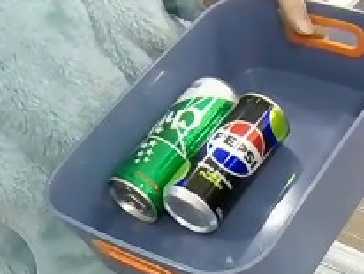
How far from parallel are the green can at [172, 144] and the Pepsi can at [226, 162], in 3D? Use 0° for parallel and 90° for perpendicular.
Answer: 3 deg.
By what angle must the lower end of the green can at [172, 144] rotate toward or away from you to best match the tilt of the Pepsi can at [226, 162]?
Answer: Turn it away from me by 2 deg.
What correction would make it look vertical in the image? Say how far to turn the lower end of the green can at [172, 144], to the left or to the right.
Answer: Turn it to the right by 39 deg.
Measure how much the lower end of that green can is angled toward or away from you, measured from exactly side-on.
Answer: Toward me by 25 deg.
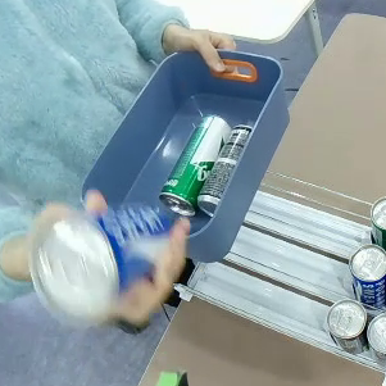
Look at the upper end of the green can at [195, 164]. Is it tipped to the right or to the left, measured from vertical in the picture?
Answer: To the right.
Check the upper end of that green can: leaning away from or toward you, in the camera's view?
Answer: Away from me.
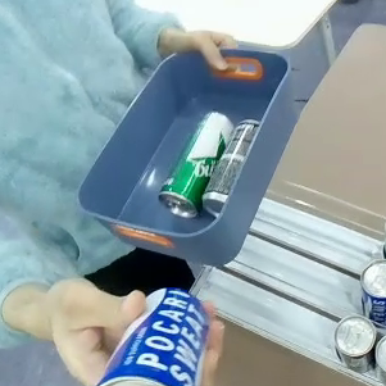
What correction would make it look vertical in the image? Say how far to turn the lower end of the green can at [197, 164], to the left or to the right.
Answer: Turn it to the right by 27 deg.
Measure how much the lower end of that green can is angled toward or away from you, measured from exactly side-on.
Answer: Toward me by 23 deg.
